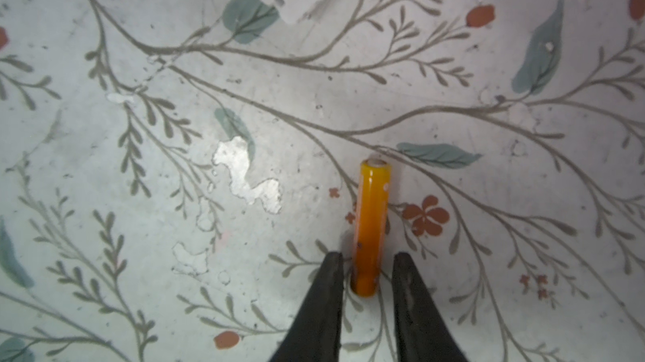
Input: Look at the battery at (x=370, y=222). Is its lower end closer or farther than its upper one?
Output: farther
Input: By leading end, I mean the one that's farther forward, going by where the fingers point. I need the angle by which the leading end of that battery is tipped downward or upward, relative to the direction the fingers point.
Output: 73 deg up
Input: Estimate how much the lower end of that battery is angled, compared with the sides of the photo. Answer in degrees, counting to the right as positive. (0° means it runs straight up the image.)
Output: -5
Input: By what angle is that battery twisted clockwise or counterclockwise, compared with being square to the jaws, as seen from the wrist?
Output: 6 deg CW
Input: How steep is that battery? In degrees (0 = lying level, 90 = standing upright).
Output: 2 deg
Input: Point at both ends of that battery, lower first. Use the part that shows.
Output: (x=363, y=297) and (x=376, y=159)
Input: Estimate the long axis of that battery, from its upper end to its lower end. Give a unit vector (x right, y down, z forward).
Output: x=-0.04, y=0.92, z=0.39
